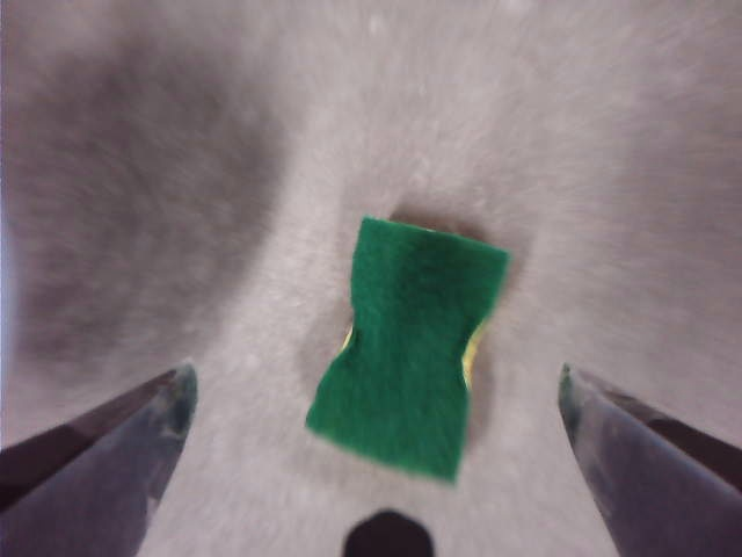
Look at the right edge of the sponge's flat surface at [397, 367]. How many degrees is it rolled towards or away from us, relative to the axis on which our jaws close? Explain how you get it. Normal (right, down, forward): [-0.15, -0.13, -0.98]
Line between the fingertips: [1.00, 0.01, -0.01]
Result: 8° towards.
